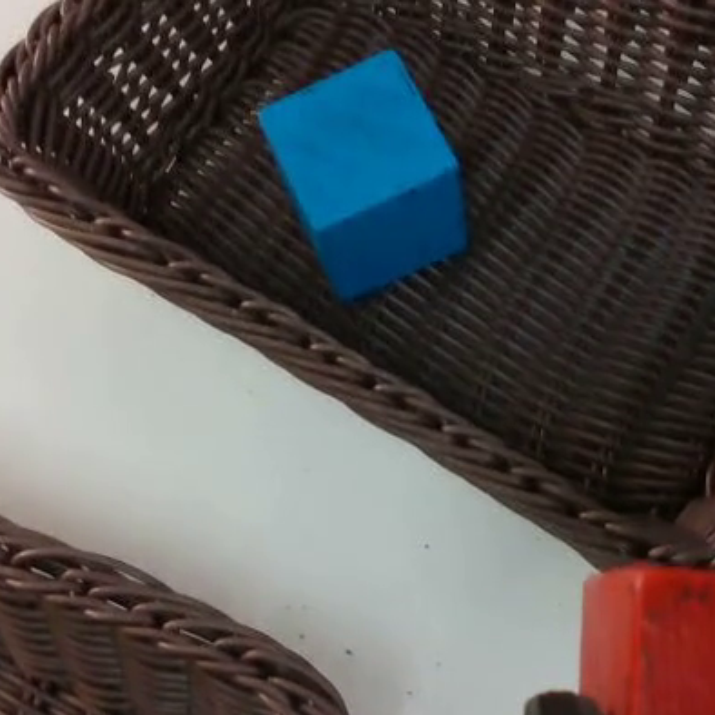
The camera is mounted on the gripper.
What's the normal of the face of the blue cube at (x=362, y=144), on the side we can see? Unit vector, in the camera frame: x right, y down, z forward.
[-0.13, -0.42, -0.90]
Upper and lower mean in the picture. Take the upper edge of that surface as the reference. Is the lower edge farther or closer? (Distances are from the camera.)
closer
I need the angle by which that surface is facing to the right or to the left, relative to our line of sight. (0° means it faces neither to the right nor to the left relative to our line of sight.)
8 degrees to the left
